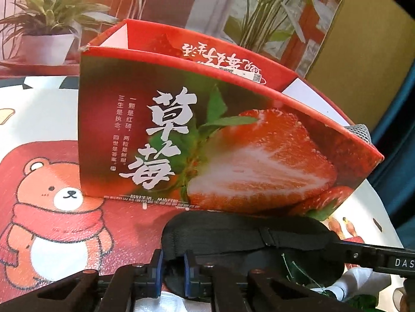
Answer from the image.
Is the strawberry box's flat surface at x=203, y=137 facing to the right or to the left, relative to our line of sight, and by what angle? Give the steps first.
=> Normal (right, down, forward): [0.17, 0.63, -0.76]
Result: right by 11°
